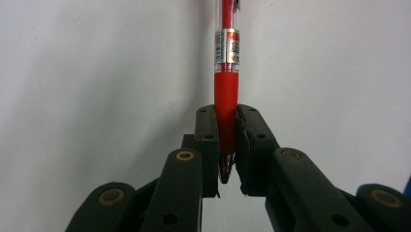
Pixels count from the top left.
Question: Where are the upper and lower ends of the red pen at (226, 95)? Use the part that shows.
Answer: (226, 0) and (226, 183)

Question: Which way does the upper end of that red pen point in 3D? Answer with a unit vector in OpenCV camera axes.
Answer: (-0.01, -0.99, -0.11)

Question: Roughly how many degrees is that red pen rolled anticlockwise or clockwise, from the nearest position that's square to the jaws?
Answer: anticlockwise by 1 degree

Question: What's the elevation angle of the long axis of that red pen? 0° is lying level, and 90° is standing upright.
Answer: 4 degrees

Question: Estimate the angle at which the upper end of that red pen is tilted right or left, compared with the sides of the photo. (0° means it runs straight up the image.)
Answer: 0 degrees

